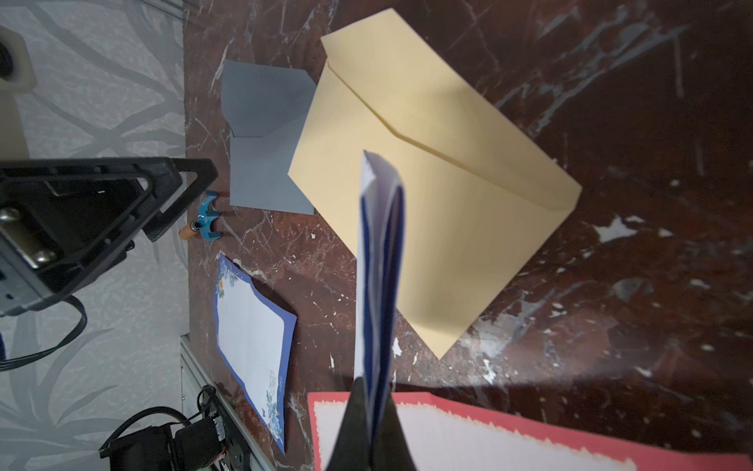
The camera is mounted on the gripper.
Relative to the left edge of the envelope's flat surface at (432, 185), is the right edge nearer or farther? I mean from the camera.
nearer
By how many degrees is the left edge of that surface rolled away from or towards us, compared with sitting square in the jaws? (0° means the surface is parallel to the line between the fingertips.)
42 degrees away from us
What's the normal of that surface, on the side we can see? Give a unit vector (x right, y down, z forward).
[-0.65, 0.05, -0.75]
